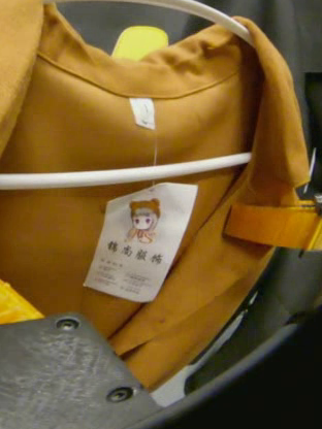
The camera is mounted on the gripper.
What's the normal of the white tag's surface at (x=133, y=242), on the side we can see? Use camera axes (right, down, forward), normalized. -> [0.06, 0.29, -0.96]
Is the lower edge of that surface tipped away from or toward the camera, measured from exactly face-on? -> away from the camera
